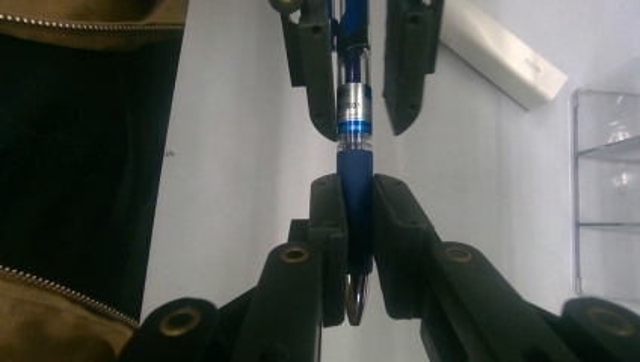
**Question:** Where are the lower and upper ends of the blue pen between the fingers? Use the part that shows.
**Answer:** (x=362, y=325) and (x=351, y=0)

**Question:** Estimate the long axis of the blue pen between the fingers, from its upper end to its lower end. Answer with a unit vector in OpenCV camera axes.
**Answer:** x=0.03, y=1.00, z=-0.02

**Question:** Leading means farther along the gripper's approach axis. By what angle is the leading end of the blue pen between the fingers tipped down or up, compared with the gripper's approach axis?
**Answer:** 71° up

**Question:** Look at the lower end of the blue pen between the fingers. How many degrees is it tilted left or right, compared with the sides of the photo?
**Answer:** 2° right

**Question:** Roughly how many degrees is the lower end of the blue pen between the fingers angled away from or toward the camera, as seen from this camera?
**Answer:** 5° toward

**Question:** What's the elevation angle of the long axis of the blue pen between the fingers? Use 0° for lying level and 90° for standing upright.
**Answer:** 6°

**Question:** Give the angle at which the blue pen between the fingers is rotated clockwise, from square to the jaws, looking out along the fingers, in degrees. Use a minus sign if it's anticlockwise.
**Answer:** -2

